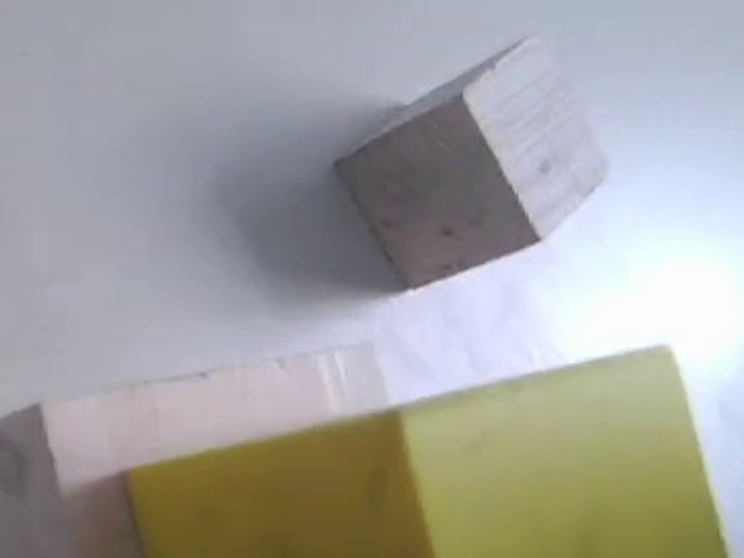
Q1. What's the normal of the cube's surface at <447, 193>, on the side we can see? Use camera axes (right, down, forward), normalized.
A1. [-0.49, 0.45, -0.75]

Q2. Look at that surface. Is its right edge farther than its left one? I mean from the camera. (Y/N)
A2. N

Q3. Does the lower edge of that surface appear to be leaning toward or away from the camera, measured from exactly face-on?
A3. Away

